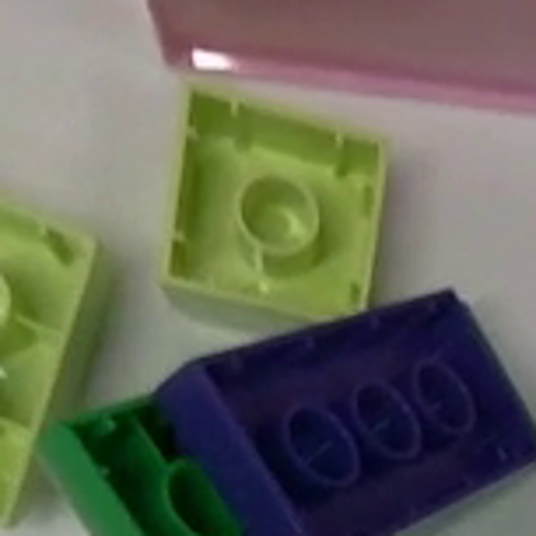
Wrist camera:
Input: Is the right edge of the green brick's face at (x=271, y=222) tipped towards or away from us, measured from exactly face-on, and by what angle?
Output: Towards by 1°.
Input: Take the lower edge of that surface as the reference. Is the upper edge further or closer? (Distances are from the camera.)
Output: Further.
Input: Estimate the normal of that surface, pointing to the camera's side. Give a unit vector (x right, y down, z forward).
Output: (-0.02, -0.22, -0.98)
